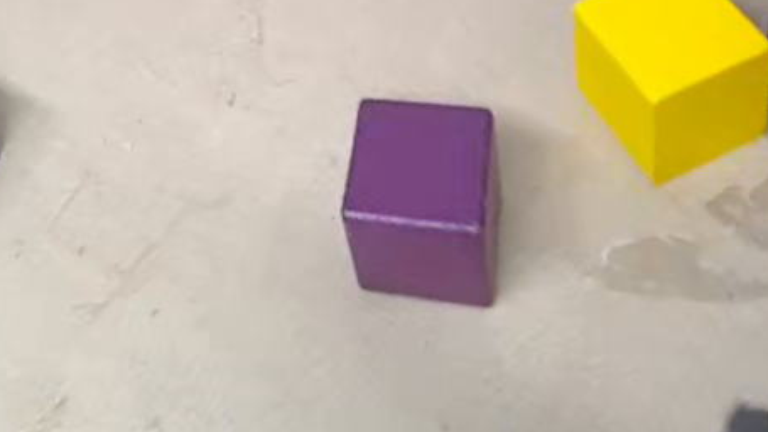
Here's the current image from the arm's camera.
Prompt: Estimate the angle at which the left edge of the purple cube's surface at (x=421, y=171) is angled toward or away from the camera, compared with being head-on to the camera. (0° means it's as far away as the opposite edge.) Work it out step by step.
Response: Normal (right, down, forward): [-0.11, -0.52, -0.85]
Result: Away by 6 degrees

